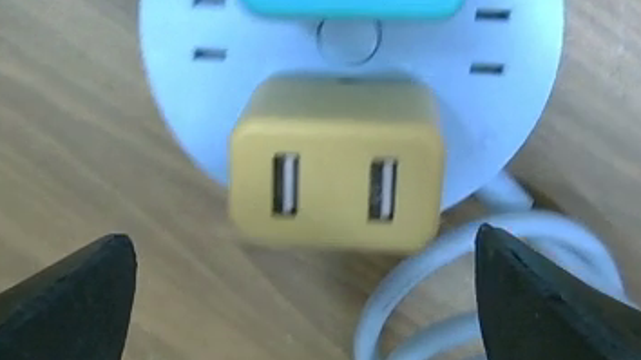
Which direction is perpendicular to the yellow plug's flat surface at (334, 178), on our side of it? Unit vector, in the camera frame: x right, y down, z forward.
(-0.05, 0.32, -0.95)

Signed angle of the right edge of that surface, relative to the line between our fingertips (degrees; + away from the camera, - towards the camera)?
-2

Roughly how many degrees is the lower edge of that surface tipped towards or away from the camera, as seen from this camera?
19 degrees away

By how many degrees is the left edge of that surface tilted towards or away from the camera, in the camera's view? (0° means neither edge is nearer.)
2 degrees away

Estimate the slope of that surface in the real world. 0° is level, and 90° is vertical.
1 degree

